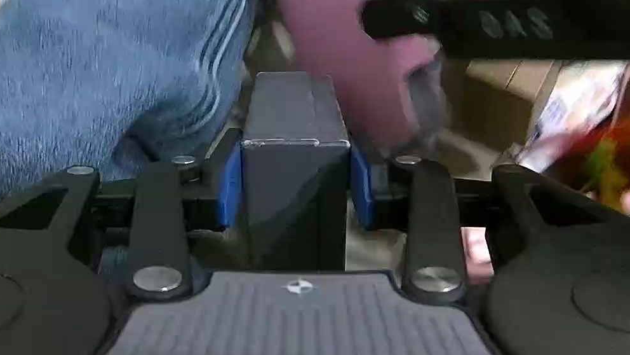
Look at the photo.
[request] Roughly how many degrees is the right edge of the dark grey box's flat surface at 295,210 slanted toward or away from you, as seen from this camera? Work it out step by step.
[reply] Normal (right, down, forward): x=0.03, y=0.43, z=-0.90
Result: 0°.
